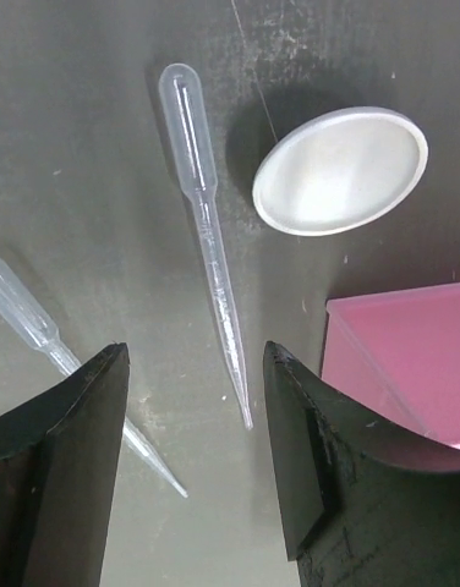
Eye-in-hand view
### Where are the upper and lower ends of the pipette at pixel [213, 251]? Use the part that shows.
[175, 63] and [249, 429]

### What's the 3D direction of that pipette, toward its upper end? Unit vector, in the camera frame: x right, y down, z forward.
x=-0.15, y=-0.81, z=-0.56

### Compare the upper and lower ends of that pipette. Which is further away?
The lower end.

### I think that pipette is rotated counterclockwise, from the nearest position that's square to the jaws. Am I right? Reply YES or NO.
YES

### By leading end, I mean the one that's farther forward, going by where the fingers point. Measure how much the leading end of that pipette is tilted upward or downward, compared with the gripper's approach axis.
74° upward.

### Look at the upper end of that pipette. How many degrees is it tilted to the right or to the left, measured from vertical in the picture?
11° to the left.

